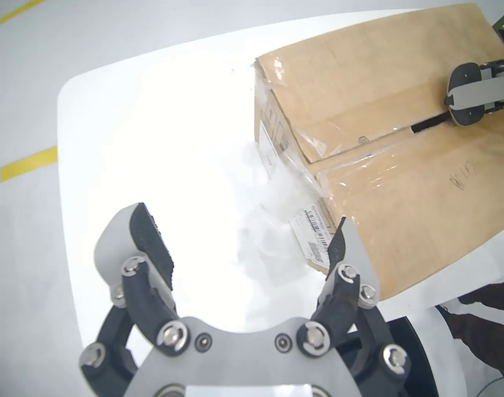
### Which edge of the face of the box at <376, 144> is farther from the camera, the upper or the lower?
Upper

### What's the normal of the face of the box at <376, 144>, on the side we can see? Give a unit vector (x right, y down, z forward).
[0.04, -0.15, -0.99]

